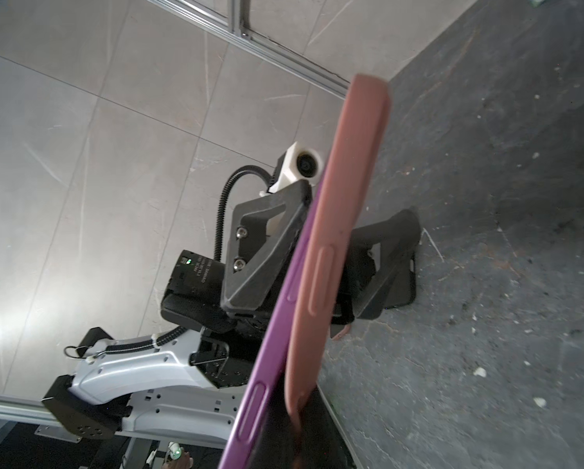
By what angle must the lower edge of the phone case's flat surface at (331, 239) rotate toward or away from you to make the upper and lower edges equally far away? Turn it 4° toward me
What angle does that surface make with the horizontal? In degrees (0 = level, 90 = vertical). 81°
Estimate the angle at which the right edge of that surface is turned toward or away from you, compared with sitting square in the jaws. 3° away
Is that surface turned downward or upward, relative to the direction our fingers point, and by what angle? 24° up
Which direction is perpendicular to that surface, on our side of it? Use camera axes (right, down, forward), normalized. (0.04, 0.05, -1.00)
